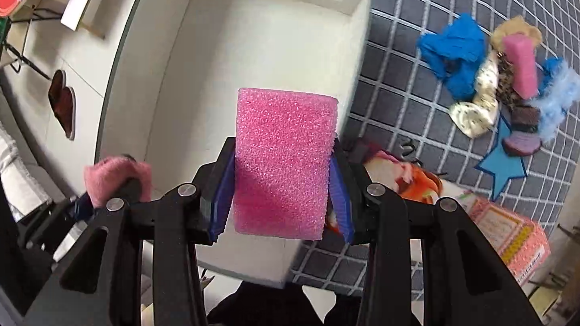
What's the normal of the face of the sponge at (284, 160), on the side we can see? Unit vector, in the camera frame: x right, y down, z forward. (0.03, 0.29, -0.96)
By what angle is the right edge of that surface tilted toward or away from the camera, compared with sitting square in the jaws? 0 degrees
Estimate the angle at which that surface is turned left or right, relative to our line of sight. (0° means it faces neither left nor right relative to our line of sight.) Right by 1 degree
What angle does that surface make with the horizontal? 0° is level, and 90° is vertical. 5 degrees
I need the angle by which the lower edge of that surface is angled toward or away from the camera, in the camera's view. Away by 16 degrees
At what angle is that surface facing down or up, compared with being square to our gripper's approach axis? Up by 17 degrees
